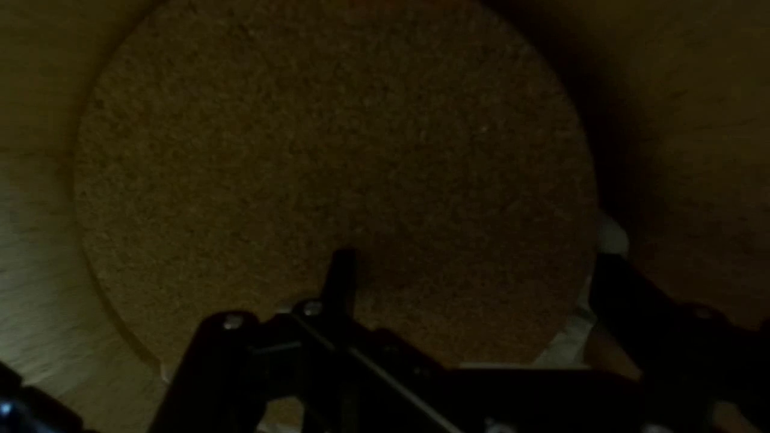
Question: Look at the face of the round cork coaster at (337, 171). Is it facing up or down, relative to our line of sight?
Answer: down

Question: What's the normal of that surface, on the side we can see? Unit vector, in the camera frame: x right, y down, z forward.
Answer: [-0.07, 0.32, -0.94]

